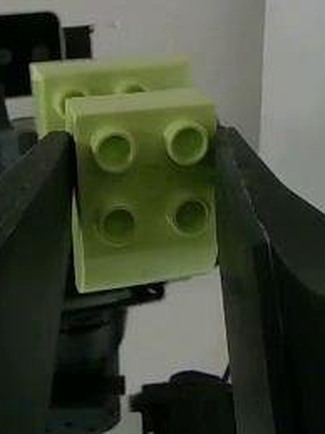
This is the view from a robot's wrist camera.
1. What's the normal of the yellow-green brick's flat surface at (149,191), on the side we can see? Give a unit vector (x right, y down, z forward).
[0.16, 0.33, -0.93]
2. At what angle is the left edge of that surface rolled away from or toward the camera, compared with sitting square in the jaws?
10 degrees toward the camera
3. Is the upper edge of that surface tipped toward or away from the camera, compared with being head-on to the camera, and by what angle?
17 degrees toward the camera
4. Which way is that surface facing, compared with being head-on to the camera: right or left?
right
